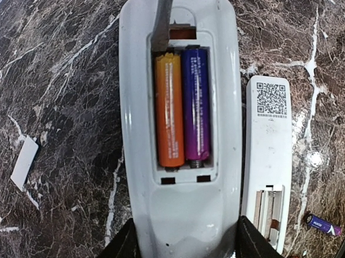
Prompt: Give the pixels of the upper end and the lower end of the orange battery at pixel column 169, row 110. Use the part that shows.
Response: column 167, row 53 and column 171, row 167

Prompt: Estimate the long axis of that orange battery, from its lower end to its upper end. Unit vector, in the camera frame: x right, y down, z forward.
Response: (-0.03, -0.99, -0.11)

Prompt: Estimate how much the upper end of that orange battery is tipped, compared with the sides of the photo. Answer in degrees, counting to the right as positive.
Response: -2

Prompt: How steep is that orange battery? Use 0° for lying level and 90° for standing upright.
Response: 16 degrees

